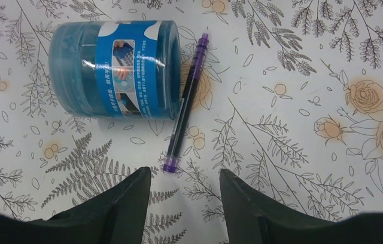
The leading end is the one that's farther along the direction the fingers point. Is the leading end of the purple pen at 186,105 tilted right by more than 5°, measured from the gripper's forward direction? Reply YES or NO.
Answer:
YES
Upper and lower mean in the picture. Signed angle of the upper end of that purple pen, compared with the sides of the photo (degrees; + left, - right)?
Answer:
-15
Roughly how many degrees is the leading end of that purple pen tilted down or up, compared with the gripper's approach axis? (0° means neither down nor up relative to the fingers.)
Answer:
34° up.
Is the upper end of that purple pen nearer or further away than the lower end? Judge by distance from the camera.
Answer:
Further away.
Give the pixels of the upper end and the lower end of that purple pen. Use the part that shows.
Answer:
205,33 and 168,172
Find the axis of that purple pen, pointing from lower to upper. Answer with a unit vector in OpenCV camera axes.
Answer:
(0.24, -0.95, 0.20)
